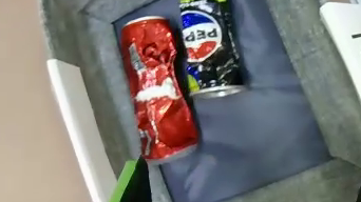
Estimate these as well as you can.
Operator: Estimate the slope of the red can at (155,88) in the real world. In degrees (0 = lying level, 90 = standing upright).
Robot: 1°.
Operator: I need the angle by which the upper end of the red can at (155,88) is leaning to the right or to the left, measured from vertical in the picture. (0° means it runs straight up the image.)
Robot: 14° left.
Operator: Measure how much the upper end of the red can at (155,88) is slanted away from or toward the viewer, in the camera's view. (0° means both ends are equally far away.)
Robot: 12° away.
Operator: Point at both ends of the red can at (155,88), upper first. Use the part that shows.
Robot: (139,18) and (173,158)
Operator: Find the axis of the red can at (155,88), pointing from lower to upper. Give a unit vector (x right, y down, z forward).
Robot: (-0.25, -0.96, 0.16)
